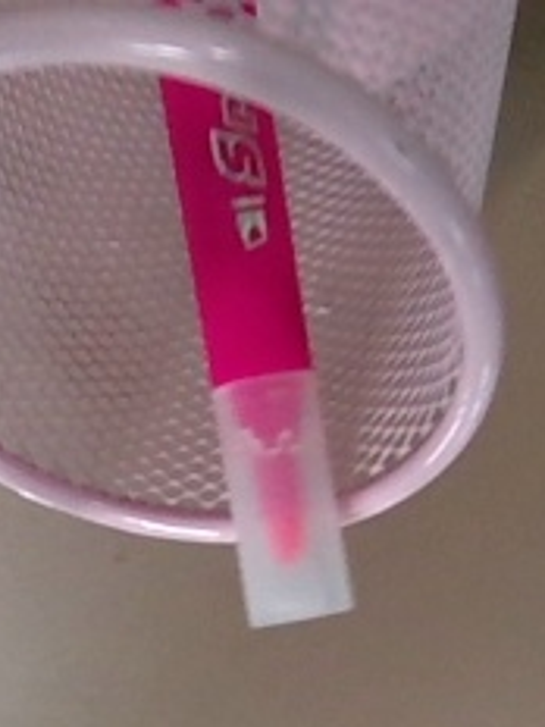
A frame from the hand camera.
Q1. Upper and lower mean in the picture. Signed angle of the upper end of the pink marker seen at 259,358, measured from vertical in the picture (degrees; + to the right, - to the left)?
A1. -9

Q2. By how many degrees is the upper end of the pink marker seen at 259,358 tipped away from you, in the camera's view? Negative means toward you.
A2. 5

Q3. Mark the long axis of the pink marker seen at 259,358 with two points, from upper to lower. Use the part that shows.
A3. 210,67 and 301,619

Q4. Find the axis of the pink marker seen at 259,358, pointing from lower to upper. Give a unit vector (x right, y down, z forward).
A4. x=-0.19, y=-0.98, z=0.08

